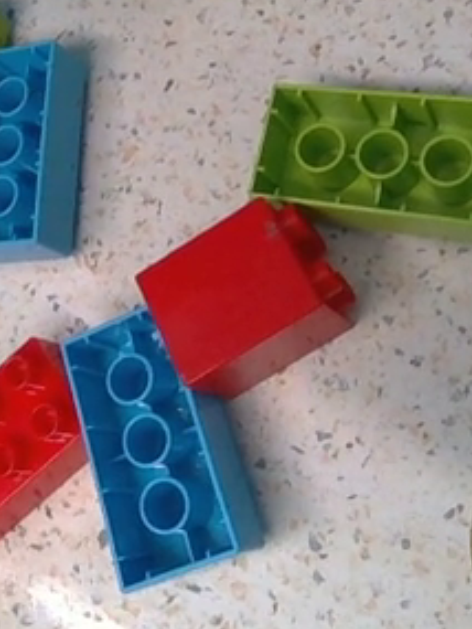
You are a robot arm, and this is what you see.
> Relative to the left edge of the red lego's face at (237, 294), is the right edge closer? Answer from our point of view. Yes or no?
yes
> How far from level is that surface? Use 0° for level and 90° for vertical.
1°
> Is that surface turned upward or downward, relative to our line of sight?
up
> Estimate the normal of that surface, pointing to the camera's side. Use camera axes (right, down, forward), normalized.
[-0.35, -0.16, -0.92]
